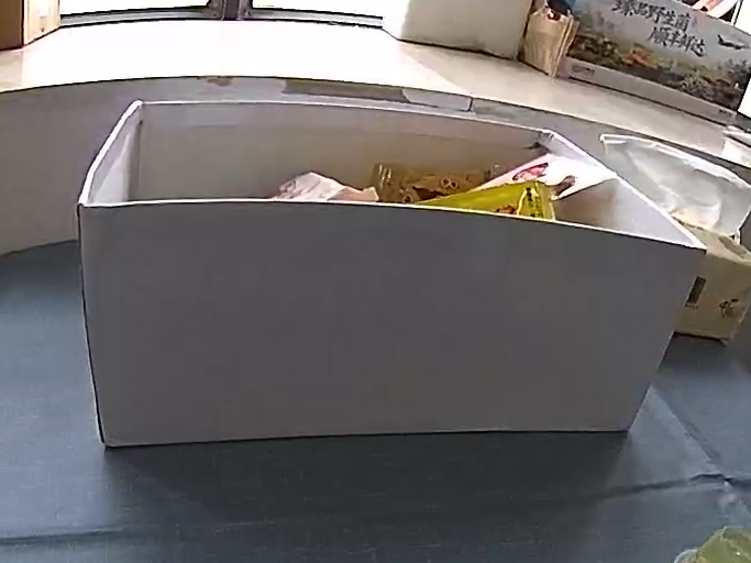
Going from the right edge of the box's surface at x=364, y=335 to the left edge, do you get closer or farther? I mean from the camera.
closer
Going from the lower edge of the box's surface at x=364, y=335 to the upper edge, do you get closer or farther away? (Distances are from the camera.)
closer
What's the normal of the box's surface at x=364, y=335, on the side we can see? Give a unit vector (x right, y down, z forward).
(0.20, 0.46, -0.87)
